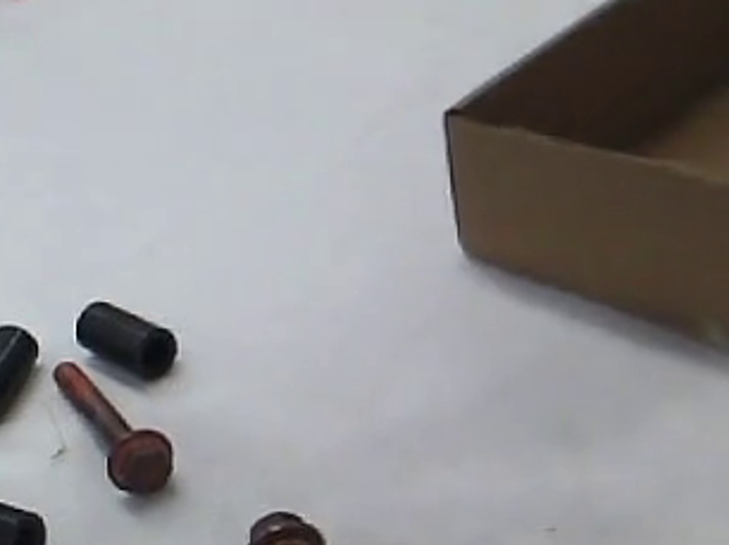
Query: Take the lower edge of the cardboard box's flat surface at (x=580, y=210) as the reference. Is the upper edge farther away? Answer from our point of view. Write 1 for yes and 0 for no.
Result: 0
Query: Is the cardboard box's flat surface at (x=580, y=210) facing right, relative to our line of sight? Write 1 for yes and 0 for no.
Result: 0
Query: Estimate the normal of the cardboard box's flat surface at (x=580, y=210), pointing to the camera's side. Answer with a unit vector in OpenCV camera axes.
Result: (-0.68, 0.48, -0.56)
